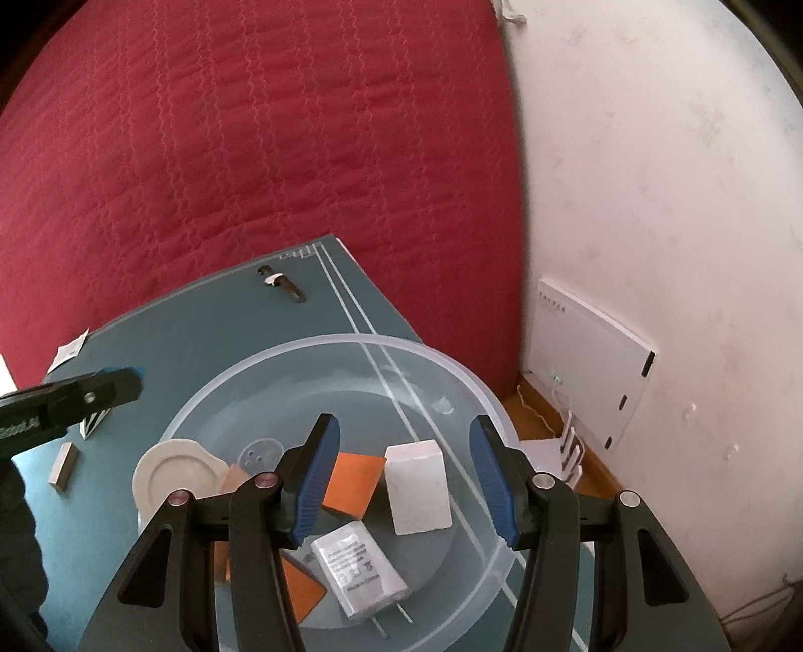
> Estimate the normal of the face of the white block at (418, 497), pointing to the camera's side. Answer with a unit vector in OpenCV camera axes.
[-0.02, -0.09, -1.00]
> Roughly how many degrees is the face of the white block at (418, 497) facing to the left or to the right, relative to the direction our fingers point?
1 degree left.
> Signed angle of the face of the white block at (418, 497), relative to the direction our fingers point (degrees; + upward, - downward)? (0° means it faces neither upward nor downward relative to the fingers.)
18
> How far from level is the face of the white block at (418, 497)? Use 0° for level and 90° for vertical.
51 degrees.
